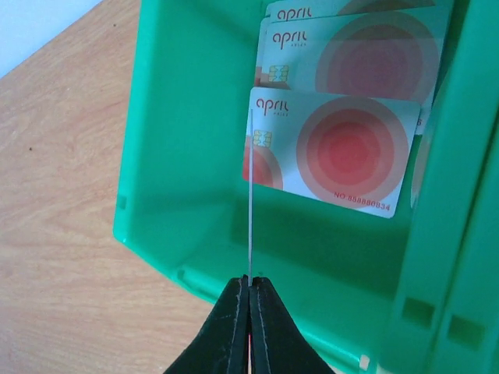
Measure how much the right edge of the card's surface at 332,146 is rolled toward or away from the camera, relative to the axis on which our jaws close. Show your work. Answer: Normal (right, down, forward): [-0.52, 0.13, -0.85]
Line between the fingertips: [1.00, 0.00, 0.00]
Result: toward by 31 deg
